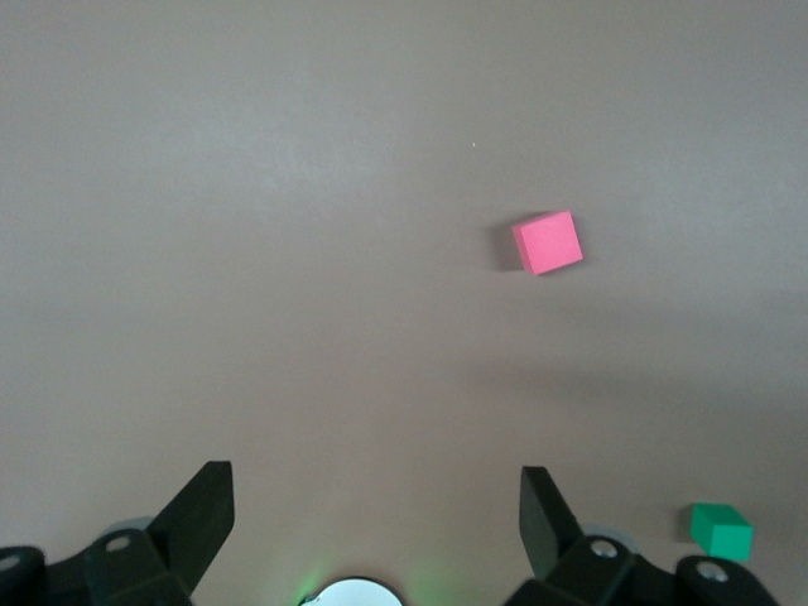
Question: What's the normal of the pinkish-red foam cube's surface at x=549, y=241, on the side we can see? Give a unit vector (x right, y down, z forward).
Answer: x=-0.11, y=0.16, z=-0.98

